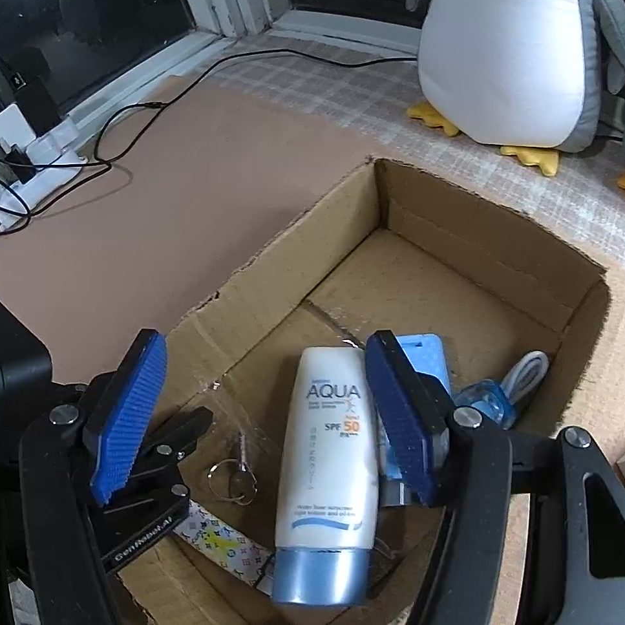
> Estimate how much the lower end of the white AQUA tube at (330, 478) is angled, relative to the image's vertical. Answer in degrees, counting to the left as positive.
1
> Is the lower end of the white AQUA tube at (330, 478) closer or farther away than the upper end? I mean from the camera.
closer
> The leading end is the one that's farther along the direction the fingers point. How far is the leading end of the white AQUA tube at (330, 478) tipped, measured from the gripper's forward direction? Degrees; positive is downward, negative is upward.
-28
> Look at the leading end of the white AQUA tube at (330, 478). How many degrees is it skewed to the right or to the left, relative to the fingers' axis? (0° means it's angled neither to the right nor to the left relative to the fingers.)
to the right by 5 degrees
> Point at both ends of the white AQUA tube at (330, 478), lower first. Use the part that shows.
(324, 606) and (331, 346)
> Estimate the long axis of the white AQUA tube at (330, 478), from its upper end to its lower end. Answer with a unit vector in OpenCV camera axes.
[0.00, 0.80, -0.59]
